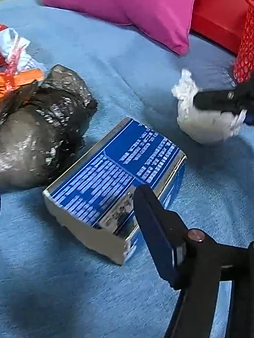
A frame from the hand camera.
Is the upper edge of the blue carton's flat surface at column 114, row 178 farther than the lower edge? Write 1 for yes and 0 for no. 1
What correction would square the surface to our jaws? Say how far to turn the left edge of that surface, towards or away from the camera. Turn it towards the camera by 2 degrees
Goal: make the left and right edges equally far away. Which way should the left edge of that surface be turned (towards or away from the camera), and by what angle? Turn it away from the camera by 10 degrees
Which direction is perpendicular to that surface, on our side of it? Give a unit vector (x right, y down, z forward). [0.19, -0.51, -0.84]
